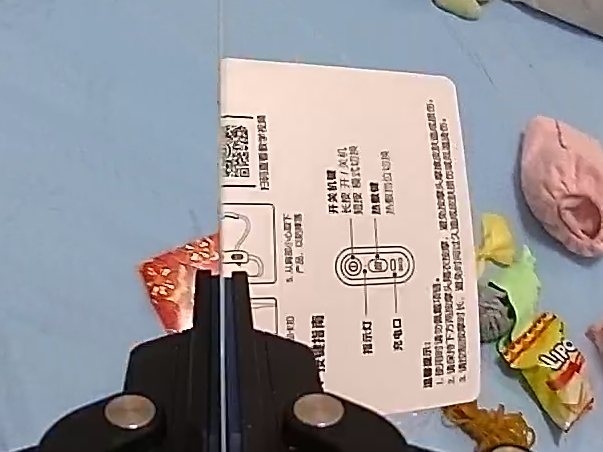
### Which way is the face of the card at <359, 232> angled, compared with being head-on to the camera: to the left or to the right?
Right.

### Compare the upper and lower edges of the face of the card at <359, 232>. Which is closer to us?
Lower.

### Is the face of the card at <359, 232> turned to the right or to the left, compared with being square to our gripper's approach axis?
Right.

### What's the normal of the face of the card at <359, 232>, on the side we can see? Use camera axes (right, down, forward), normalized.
(0.33, -0.24, -0.91)

